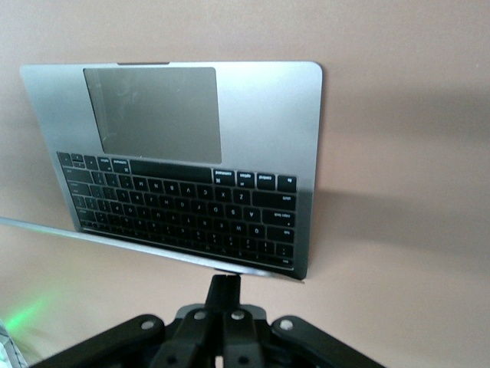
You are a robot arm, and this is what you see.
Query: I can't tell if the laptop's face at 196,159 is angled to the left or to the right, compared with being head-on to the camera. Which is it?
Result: Left.
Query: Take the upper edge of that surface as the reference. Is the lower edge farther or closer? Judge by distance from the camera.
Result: Farther.
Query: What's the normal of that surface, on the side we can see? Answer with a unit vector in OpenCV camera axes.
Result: (-0.31, 0.42, -0.85)
